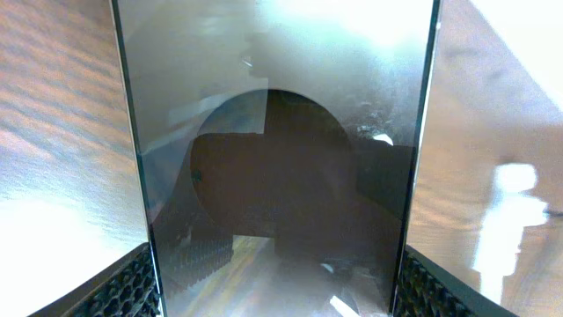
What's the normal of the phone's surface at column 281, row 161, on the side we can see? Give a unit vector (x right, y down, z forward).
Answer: x=-0.05, y=0.28, z=-0.96
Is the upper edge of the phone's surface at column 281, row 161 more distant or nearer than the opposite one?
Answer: Nearer
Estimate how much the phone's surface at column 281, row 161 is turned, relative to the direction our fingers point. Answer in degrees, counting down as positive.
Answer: -9
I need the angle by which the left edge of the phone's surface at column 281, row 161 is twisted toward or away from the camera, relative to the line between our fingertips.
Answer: Away from the camera by 2°
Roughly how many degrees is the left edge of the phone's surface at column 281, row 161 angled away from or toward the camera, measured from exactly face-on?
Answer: Away from the camera by 3°
